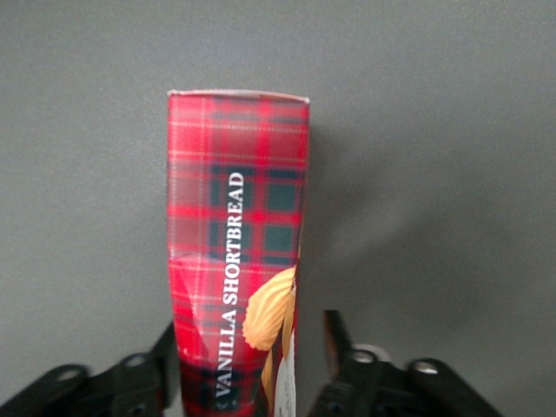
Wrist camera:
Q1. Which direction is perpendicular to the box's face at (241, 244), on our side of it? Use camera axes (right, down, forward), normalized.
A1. x=-0.01, y=0.17, z=-0.99

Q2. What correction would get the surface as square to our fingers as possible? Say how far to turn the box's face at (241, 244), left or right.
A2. 0°.

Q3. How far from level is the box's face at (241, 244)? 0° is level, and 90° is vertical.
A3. 3°.

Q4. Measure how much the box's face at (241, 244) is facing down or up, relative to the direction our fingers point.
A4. 1° down.

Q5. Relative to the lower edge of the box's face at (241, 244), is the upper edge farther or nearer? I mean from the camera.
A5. Nearer.

